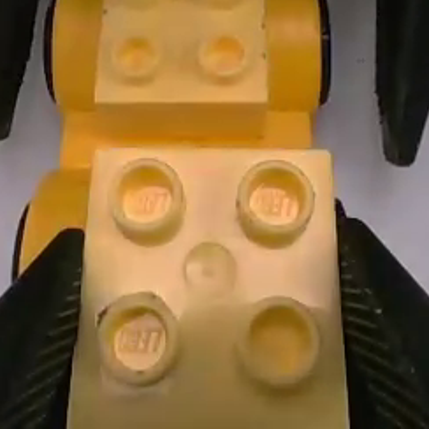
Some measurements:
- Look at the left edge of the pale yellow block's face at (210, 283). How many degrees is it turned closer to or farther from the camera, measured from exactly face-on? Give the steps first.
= Normal (right, down, forward): x=-0.03, y=-0.21, z=-0.98
Result: 2 degrees farther from the camera
